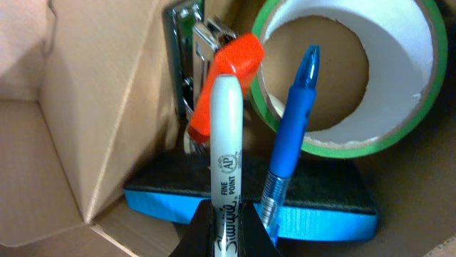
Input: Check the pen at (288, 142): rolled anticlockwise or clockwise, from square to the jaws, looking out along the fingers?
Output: Clockwise
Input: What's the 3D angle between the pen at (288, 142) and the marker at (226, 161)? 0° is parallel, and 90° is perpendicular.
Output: 10 degrees
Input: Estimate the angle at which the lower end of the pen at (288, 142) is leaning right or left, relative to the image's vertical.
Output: Left by 15 degrees
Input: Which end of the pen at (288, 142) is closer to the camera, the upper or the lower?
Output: The upper end
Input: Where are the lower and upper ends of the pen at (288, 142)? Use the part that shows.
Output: (261, 239) and (314, 45)
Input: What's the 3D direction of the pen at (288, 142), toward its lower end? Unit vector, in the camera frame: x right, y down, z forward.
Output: x=-0.16, y=0.93, z=0.34
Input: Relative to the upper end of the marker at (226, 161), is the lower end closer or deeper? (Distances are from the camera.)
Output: Deeper
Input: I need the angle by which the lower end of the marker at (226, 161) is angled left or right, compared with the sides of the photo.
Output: Right by 1 degree
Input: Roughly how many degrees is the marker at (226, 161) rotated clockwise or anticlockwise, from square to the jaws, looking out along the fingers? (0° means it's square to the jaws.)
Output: Anticlockwise by 1 degree
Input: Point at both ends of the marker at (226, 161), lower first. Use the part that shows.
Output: (227, 256) and (224, 75)
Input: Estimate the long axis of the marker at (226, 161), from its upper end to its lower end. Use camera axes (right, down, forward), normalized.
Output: x=0.01, y=0.94, z=0.34
